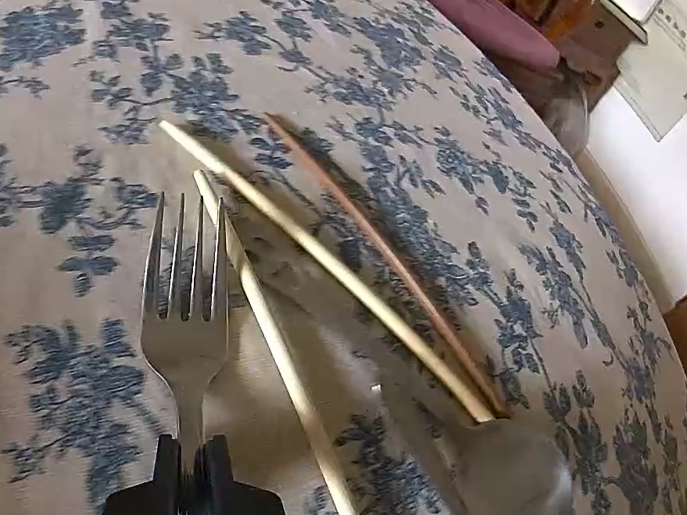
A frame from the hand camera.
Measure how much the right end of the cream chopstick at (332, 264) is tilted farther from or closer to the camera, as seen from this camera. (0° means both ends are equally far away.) 6 degrees closer.
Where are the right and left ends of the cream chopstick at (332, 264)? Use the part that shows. (489, 422) and (160, 122)
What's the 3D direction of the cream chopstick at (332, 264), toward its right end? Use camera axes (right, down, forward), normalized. [0.74, 0.66, -0.08]
